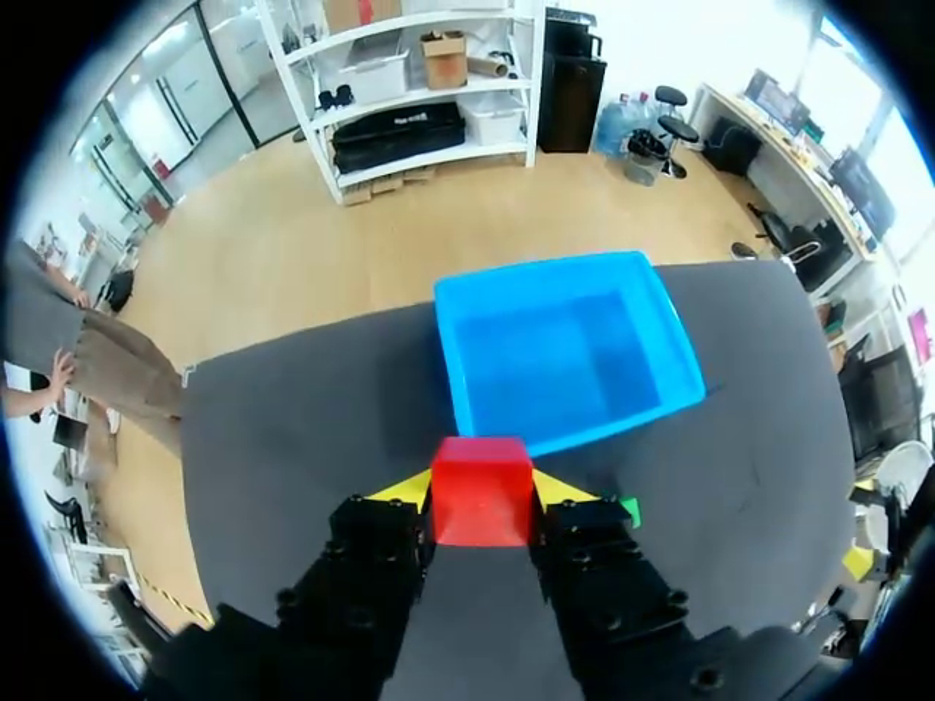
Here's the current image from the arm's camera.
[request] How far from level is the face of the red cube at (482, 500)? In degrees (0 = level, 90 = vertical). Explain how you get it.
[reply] Normal (right, down, forward): [-0.10, -0.13, -0.99]
Up: [-0.06, -0.39, -0.92]
Result: 16 deg
